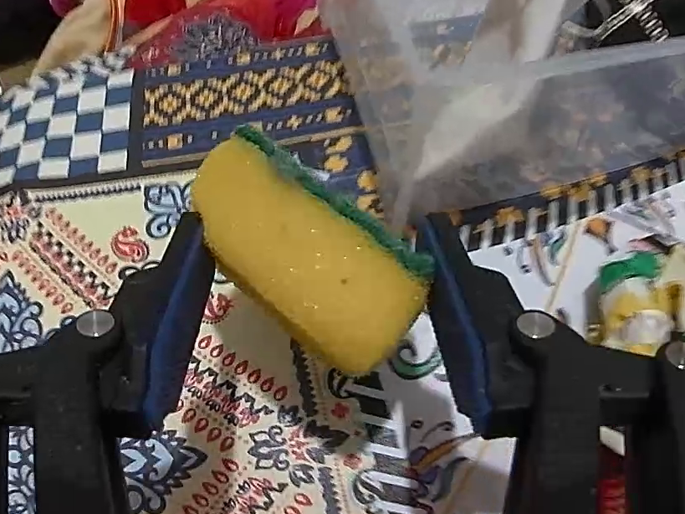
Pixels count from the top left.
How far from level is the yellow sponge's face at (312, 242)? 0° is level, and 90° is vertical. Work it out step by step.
Normal (right, down, forward): [-0.03, -0.41, -0.91]
Up: [0.00, -0.48, -0.88]
Result: 5 degrees.
